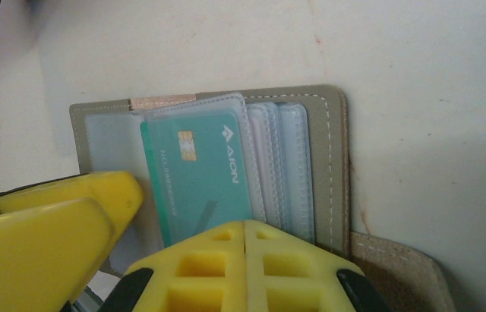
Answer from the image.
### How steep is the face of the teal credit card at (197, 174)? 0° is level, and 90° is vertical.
2 degrees

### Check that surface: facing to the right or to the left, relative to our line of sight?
to the left

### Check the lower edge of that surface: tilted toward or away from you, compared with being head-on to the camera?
away from me

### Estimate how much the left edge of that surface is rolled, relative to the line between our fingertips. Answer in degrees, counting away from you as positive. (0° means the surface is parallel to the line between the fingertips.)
39

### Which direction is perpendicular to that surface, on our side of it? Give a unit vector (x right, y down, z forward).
[-0.63, 0.24, -0.74]

